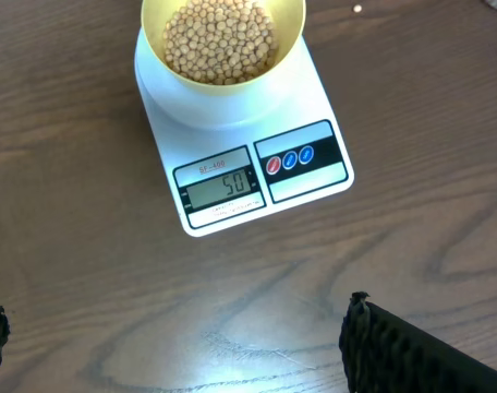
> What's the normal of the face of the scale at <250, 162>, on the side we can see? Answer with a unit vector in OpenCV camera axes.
x=0.13, y=-0.04, z=-0.99
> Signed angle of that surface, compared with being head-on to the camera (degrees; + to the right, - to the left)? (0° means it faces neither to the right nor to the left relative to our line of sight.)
8
